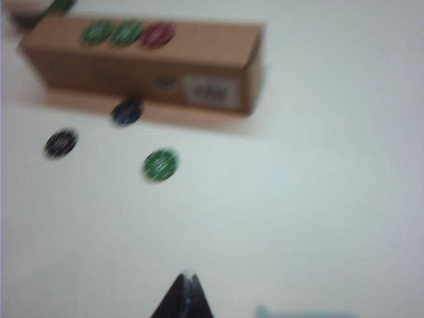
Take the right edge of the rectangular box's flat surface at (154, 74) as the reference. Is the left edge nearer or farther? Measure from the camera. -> farther
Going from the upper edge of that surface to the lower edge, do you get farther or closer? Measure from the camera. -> farther
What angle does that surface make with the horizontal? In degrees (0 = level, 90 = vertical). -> 85 degrees
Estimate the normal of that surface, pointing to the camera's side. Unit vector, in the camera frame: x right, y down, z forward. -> (-0.31, 0.80, -0.52)
